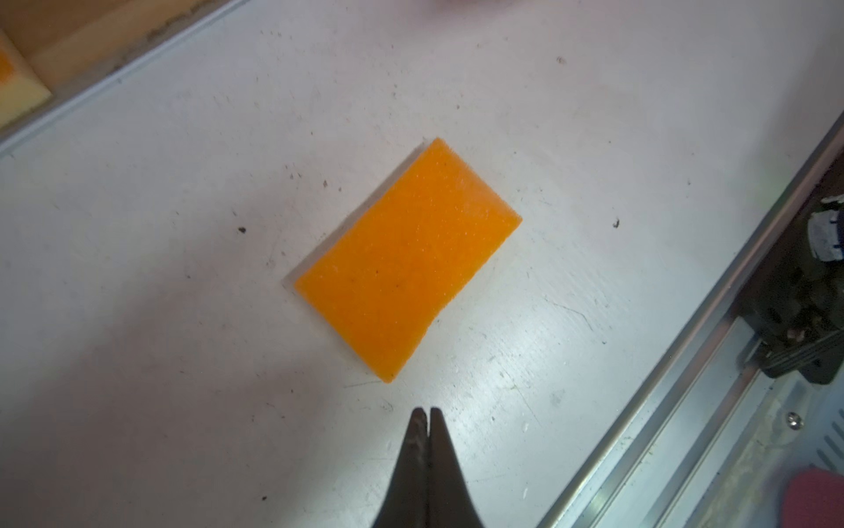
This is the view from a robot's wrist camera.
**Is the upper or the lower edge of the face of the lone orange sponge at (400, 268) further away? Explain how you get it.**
Normal (right, down, forward): (0.10, -0.17, -0.98)
Result: the upper edge

